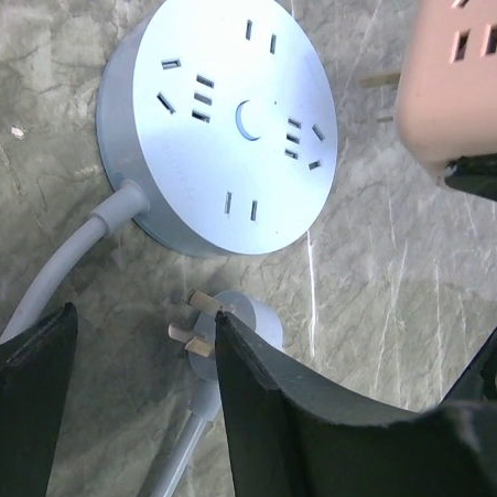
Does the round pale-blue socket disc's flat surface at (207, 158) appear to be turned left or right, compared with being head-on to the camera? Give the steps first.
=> Normal (right, down, forward): x=0.67, y=-0.03, z=-0.74
Result: right
